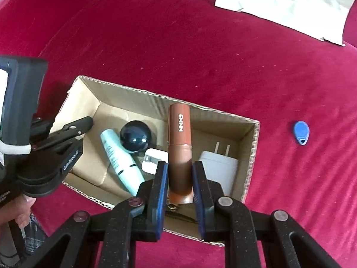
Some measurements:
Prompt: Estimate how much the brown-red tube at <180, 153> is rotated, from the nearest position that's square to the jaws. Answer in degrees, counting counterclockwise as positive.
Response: 1

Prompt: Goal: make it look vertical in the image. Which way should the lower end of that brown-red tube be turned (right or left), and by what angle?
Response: turn it left by 1°

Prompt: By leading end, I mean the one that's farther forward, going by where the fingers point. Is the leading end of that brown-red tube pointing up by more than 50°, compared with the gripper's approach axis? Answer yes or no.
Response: yes

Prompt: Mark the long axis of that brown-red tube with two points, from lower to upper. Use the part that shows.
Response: <181, 203> and <179, 103>

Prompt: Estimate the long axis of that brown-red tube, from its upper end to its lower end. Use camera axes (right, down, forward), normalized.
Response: [0.01, 0.98, -0.22]

